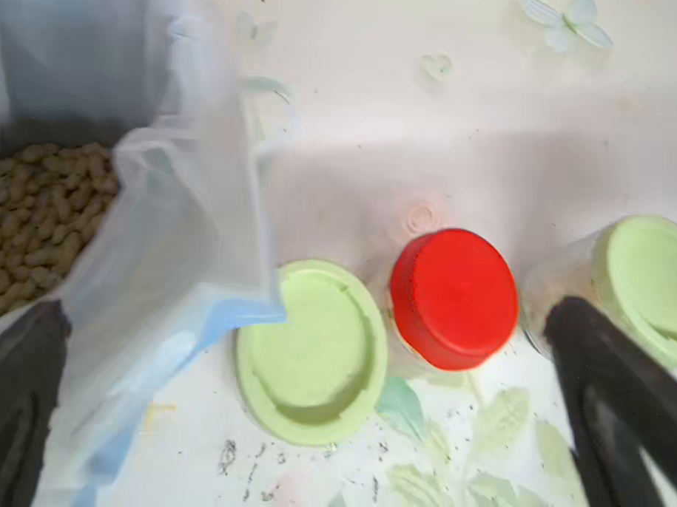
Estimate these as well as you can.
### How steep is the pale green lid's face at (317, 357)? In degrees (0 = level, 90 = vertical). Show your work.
Normal (right, down, forward): x=0.25, y=-0.19, z=-0.95
Up: x=0.20, y=-0.24, z=-0.95
Result: 4 degrees.

